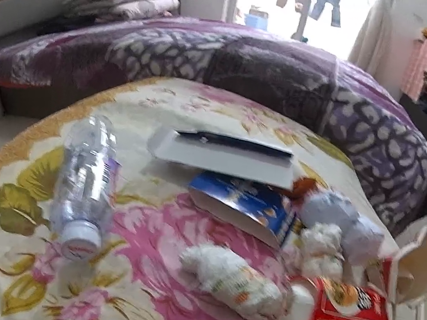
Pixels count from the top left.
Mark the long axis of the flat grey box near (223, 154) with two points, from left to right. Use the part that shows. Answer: (150, 140) and (294, 174)
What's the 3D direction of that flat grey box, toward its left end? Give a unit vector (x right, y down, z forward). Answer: x=-0.93, y=-0.22, z=0.31
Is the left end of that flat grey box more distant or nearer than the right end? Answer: more distant
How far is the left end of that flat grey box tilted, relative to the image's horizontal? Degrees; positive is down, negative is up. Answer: -13
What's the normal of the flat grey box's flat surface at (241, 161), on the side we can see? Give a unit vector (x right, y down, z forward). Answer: x=-0.08, y=-0.71, z=-0.70
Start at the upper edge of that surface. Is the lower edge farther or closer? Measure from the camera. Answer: closer
